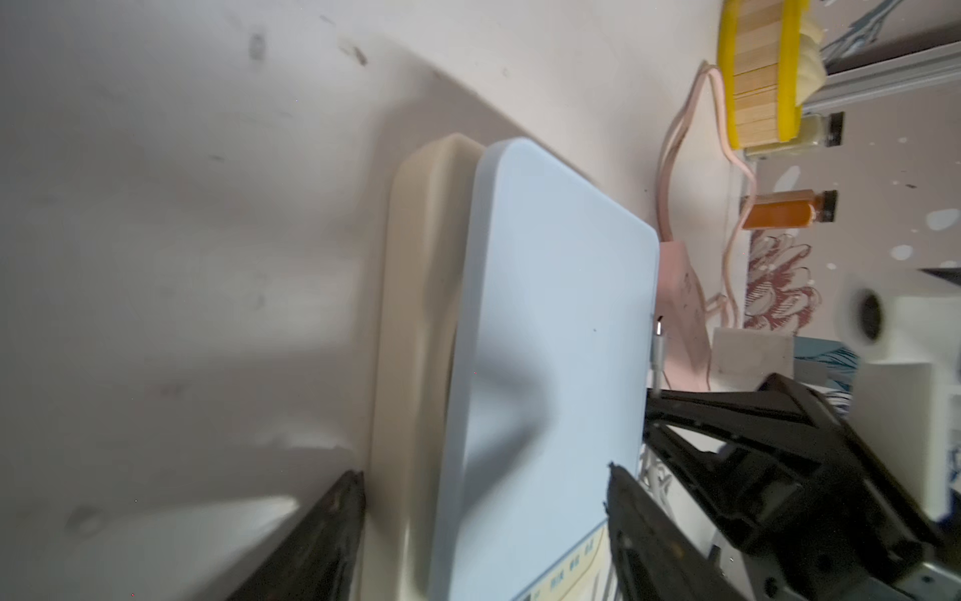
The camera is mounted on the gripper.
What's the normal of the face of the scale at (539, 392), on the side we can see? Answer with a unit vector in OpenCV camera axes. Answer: x=0.70, y=0.11, z=-0.71
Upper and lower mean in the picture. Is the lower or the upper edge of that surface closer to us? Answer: The upper edge.
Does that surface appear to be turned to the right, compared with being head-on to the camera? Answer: Yes.
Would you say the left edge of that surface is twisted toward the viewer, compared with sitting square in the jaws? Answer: Yes.
